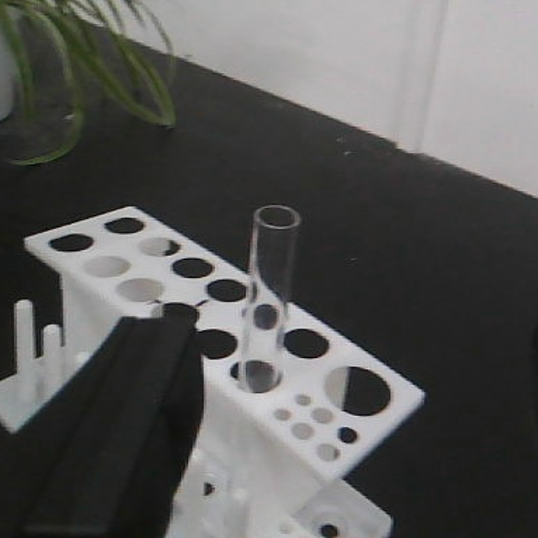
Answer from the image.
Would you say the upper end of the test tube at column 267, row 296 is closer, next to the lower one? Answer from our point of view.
yep

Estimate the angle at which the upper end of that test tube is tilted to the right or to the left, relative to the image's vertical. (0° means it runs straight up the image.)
to the right by 5°

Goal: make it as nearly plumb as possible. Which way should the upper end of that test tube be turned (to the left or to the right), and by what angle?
turn it to the right by 1°

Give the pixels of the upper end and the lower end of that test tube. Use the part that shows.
column 276, row 205 and column 258, row 392

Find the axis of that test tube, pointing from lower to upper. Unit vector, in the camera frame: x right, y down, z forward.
(0.06, -0.76, -0.64)

